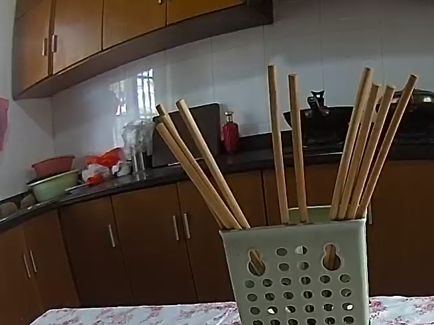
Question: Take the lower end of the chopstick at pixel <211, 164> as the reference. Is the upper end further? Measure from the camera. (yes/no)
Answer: no

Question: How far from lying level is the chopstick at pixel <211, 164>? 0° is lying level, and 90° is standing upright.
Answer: 67°

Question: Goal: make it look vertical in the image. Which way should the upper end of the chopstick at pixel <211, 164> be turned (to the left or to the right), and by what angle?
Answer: turn it right by 28°

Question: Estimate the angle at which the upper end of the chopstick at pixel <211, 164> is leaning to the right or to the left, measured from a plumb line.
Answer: left by 20°

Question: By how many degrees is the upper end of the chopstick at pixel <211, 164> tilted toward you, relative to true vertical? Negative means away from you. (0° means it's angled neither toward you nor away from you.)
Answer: 11

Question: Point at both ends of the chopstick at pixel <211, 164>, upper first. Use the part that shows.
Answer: <179, 99> and <246, 229>

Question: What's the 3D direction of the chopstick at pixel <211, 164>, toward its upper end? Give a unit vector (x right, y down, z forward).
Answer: x=-0.47, y=-0.86, z=-0.22

